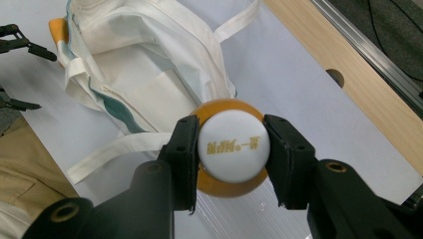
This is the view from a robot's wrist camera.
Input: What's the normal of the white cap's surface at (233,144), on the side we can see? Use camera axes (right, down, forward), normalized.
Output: x=0.07, y=-0.09, z=-0.99
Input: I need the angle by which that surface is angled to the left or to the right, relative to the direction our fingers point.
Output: To the right by 4 deg.
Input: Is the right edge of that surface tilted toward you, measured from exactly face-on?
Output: No.
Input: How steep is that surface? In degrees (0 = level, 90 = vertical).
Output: 4 deg.
